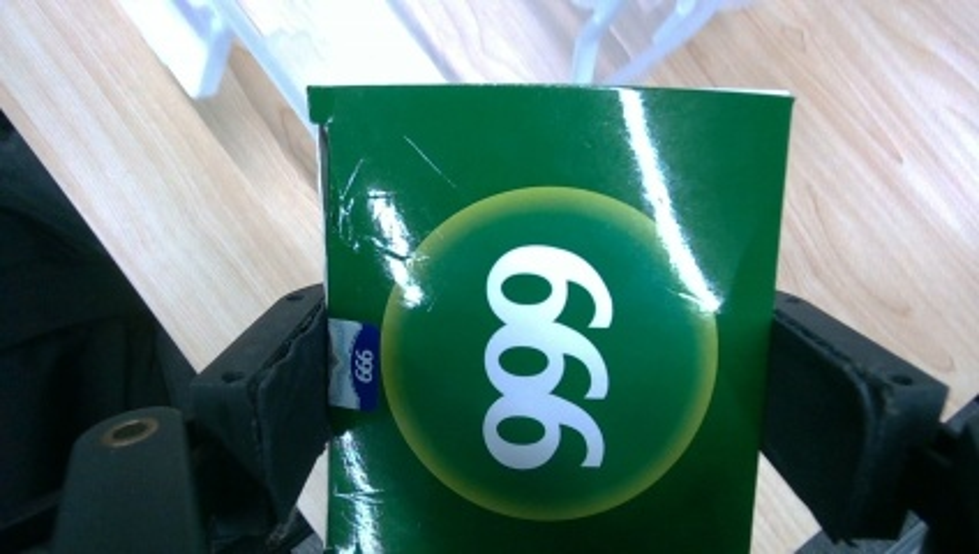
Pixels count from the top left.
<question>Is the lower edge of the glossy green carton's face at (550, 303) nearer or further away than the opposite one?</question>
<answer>further away</answer>
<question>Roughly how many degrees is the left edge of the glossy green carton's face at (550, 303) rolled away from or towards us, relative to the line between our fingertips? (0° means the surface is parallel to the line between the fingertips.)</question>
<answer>3° away</answer>
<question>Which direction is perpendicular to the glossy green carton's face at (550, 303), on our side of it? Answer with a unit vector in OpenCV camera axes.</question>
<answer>x=-0.05, y=0.12, z=-0.99</answer>
